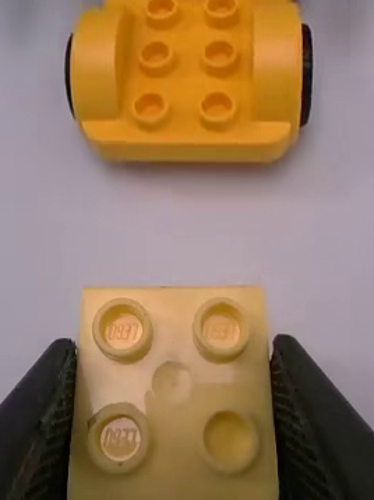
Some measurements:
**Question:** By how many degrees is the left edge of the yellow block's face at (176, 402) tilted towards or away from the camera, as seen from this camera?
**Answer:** 1 degree away.

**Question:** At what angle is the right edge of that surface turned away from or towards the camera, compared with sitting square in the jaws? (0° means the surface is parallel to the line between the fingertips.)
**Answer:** 0 degrees.

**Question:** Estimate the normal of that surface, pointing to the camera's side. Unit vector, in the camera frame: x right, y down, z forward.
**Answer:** (0.01, -0.33, -0.94)

